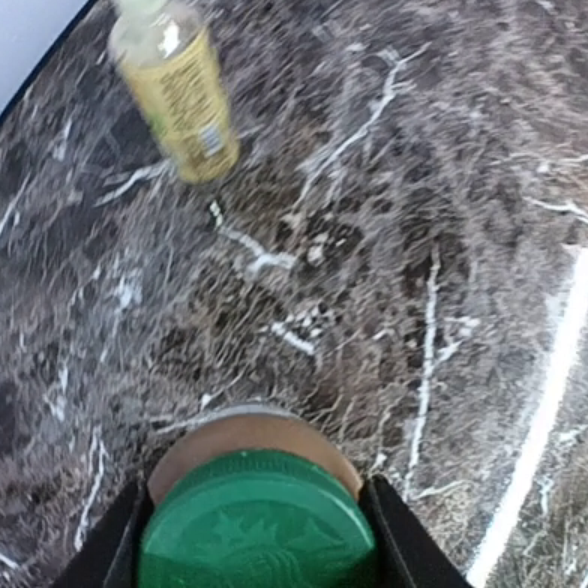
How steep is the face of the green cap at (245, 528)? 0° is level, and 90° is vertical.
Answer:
17 deg
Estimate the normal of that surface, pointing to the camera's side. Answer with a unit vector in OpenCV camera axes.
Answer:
(0.06, 0.00, -1.00)
